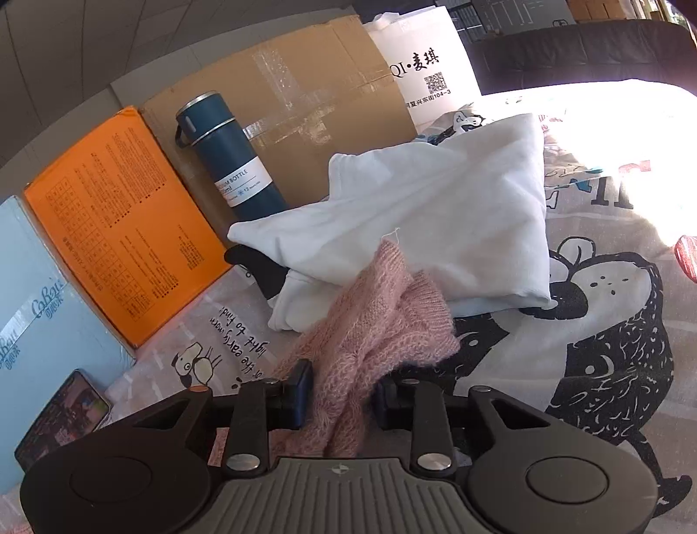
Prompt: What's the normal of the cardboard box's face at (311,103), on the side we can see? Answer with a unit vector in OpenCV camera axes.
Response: (0.51, 0.19, -0.84)

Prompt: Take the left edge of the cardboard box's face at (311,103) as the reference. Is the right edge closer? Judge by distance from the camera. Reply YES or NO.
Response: NO

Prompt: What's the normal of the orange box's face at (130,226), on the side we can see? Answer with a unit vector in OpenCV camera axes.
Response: (0.54, 0.16, -0.83)

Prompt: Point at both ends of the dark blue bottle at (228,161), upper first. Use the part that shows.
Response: (190,101) and (268,221)

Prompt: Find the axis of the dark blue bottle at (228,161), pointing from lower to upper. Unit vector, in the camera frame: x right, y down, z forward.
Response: (-0.45, -0.78, -0.44)

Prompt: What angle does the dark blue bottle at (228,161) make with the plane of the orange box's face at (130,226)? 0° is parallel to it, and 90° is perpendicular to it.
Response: 0 degrees.

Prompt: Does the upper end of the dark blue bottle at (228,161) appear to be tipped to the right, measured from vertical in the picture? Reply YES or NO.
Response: NO

